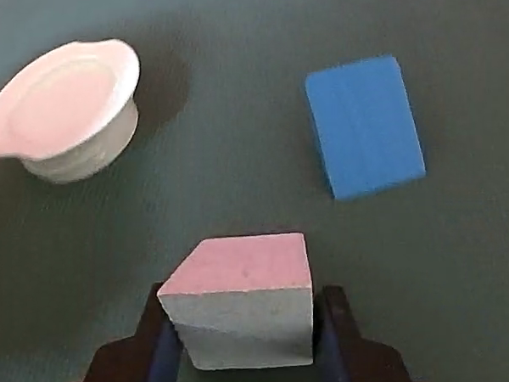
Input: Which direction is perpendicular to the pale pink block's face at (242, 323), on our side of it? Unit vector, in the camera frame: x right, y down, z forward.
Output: x=-0.03, y=0.52, z=-0.86
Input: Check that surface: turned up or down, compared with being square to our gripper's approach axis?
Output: down
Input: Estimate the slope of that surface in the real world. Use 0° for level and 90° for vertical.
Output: 69°
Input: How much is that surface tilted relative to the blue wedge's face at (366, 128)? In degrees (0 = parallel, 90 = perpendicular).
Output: 30°
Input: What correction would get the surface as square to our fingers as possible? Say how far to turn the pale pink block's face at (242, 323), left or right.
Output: turn it right by 3°
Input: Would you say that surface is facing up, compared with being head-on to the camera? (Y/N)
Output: N
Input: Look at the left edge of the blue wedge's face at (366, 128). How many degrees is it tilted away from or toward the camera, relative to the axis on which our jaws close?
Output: toward the camera by 10°
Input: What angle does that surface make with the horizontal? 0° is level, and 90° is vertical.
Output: 47°
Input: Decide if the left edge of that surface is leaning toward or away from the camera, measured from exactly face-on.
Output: toward the camera
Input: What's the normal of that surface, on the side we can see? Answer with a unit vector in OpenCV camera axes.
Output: x=0.19, y=0.06, z=-0.98
